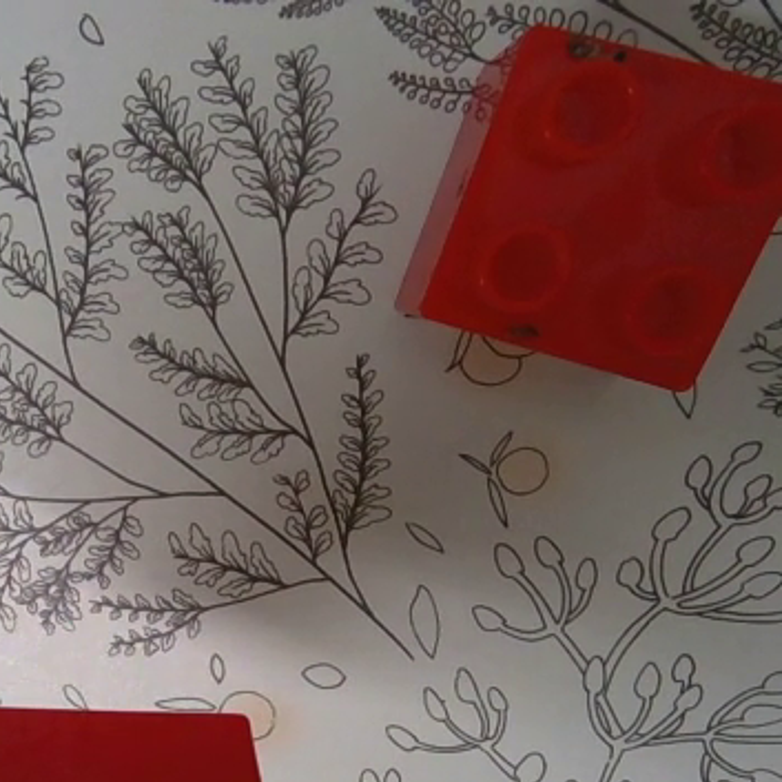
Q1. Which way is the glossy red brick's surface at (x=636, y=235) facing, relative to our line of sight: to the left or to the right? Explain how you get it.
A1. Normal (right, down, forward): x=0.14, y=0.17, z=-0.98
Result: Right.

